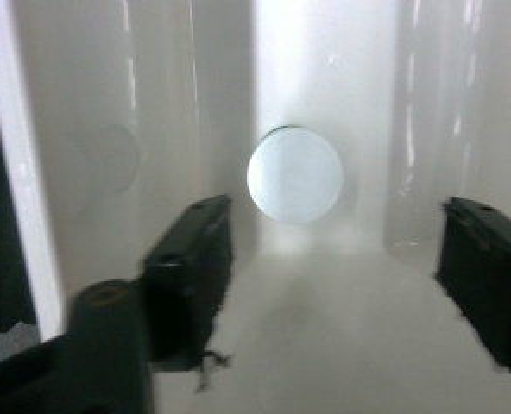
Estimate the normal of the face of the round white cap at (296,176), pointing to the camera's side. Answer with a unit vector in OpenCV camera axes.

(-0.08, 0.19, -0.98)

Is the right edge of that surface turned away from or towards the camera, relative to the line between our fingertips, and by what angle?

2° away.

